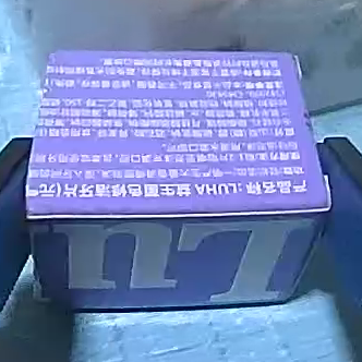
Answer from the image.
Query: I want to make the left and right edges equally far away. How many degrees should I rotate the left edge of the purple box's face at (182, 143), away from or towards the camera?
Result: turn it away from the camera by 6°
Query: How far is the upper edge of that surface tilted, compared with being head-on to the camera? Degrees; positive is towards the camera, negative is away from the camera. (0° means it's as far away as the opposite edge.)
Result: -41
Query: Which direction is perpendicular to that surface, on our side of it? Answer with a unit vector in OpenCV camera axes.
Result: (0.08, -0.61, -0.79)
